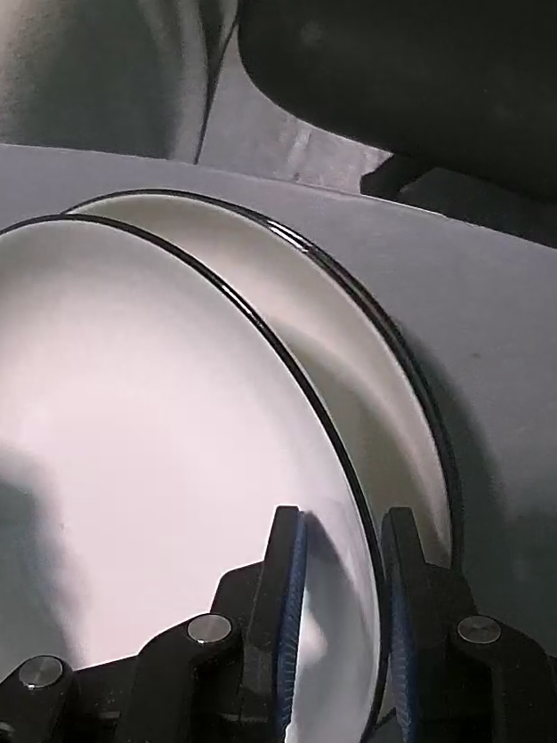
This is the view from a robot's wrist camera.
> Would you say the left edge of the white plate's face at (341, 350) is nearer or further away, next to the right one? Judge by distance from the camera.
Further away.
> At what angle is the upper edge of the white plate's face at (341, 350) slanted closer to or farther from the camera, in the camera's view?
1° closer.
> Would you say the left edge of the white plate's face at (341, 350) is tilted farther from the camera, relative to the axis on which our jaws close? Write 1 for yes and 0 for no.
1
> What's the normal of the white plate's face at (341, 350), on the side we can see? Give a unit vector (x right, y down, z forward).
(-0.38, 0.05, -0.92)
